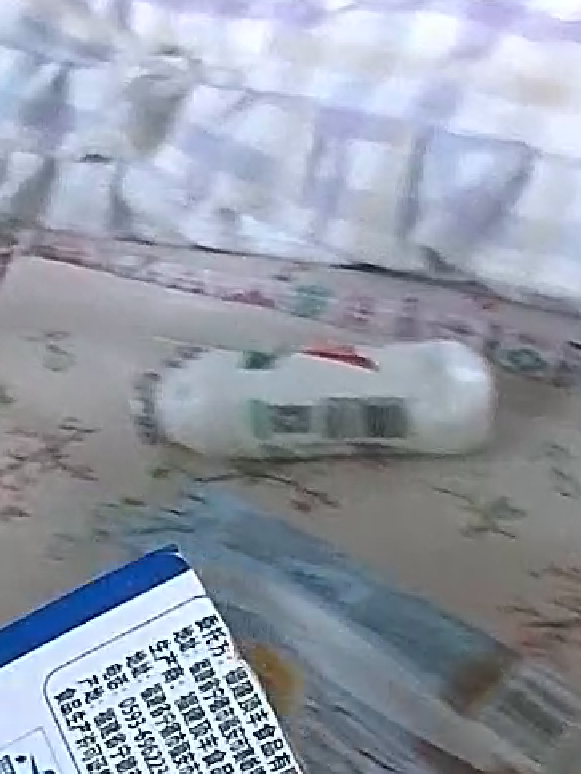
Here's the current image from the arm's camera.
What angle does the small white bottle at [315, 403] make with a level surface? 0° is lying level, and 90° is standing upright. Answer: 1 degree
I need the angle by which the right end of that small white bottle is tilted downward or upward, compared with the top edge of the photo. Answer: 2 degrees up
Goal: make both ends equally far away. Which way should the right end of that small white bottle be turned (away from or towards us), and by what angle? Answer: Turn it 3 degrees away from us
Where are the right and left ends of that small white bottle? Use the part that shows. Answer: [495, 400] and [135, 415]
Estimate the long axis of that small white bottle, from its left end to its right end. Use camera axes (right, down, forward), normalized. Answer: x=1.00, y=-0.06, z=-0.08
